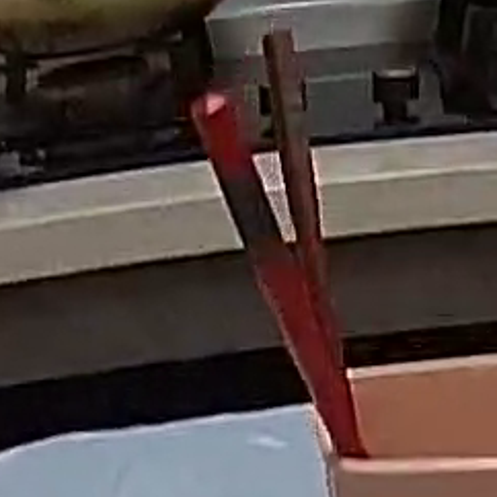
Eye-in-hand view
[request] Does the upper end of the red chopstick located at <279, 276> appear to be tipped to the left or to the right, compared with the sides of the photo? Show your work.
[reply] Ends: upper <203, 94>; lower <361, 457>
Result: to the left
